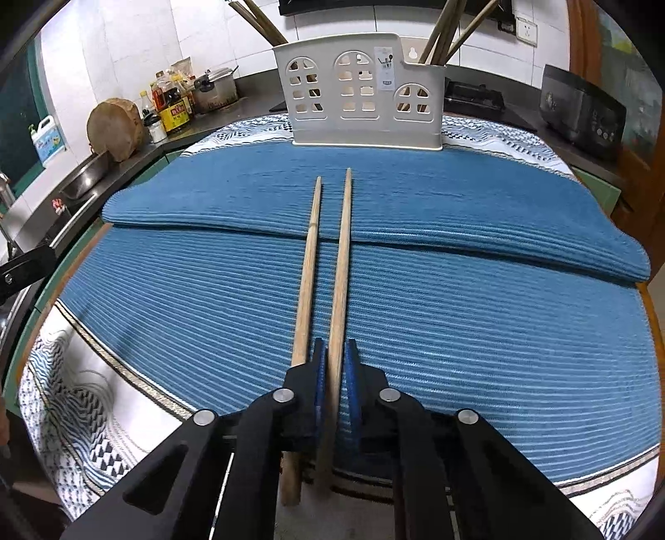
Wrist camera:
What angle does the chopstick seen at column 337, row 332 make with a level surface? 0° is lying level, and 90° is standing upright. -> 1 degree
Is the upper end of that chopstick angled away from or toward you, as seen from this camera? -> Away
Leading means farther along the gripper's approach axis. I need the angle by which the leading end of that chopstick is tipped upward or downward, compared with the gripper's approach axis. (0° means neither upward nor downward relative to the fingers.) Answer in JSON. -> {"direction": "up", "degrees": 40}
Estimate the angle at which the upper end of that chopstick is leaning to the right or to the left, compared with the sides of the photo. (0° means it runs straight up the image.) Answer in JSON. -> {"direction": "right", "degrees": 5}
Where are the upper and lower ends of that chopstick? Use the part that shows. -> column 349, row 168 and column 322, row 494
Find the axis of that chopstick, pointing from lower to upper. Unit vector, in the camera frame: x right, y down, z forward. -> x=0.08, y=-0.79, z=0.61
